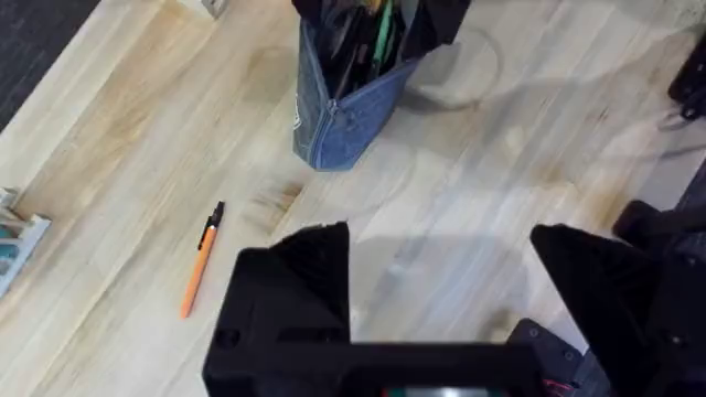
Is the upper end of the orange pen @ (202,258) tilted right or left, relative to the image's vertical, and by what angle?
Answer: Right by 17°.
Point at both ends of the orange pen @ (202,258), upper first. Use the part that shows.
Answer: (220,201) and (183,318)
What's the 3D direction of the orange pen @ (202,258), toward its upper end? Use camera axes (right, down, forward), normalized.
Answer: (0.26, -0.96, 0.13)
